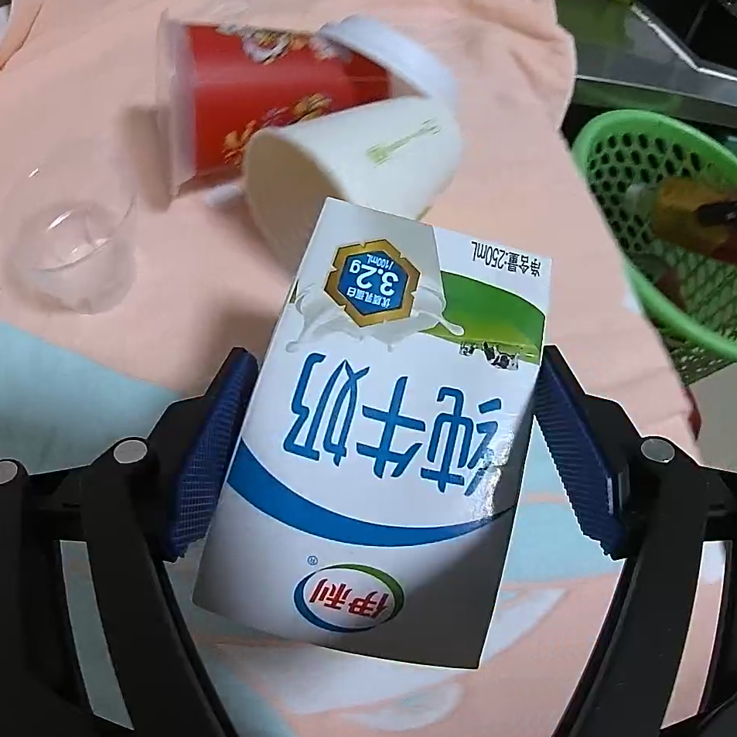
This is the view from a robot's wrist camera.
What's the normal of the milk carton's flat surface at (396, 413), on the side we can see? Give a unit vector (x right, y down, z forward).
(0.06, -0.30, -0.95)
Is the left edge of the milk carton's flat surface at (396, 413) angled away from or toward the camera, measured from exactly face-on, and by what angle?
toward by 6°
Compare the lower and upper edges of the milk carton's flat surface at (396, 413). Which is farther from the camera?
upper
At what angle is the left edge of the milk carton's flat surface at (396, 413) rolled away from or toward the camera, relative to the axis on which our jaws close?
toward by 5°
